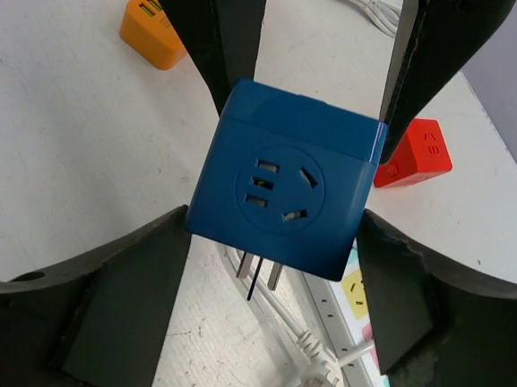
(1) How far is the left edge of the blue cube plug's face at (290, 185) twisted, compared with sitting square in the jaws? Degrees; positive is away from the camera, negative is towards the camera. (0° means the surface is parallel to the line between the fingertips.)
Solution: 1
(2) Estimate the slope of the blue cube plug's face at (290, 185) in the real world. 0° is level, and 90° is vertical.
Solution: 35 deg
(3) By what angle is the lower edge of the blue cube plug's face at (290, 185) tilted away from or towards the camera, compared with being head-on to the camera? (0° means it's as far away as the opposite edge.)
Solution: 3 deg towards
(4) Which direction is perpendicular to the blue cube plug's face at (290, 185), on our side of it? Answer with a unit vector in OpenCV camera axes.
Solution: x=-0.09, y=-0.03, z=-1.00
